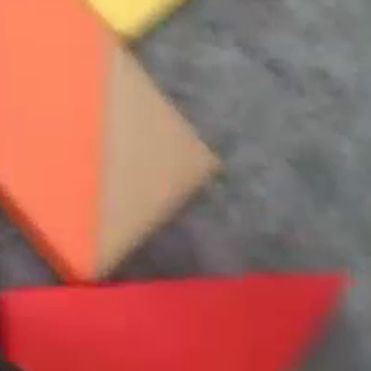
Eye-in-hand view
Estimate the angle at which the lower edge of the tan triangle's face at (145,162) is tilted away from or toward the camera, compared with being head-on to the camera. toward the camera by 15 degrees
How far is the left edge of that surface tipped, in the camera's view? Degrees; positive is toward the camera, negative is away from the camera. 26
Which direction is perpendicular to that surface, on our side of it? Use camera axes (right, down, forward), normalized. (0.47, -0.22, -0.86)
